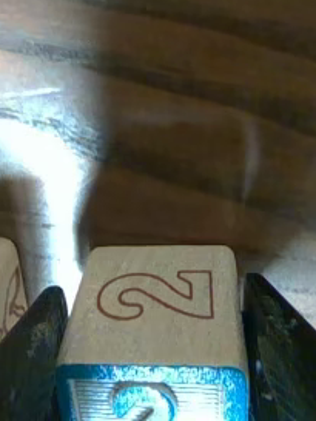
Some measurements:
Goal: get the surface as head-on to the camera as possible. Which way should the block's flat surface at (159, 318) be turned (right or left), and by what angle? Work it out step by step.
Normal (right, down, forward): [-0.04, -0.81, -0.58]
Result: turn it right by 3°
